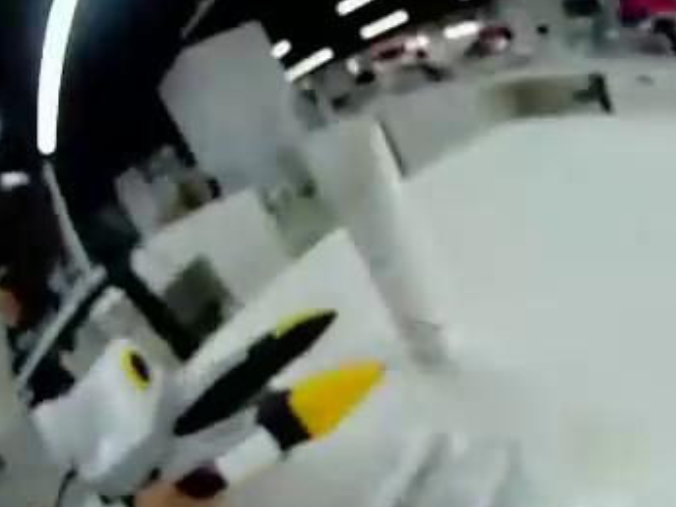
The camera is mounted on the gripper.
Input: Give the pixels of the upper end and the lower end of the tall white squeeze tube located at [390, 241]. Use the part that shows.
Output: [342, 121] and [438, 364]
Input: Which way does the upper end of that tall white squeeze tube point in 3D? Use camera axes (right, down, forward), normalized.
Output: x=-0.41, y=-0.84, z=-0.35
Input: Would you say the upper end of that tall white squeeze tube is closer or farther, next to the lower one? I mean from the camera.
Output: closer
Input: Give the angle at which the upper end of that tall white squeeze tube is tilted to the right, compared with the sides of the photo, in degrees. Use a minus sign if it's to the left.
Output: -22
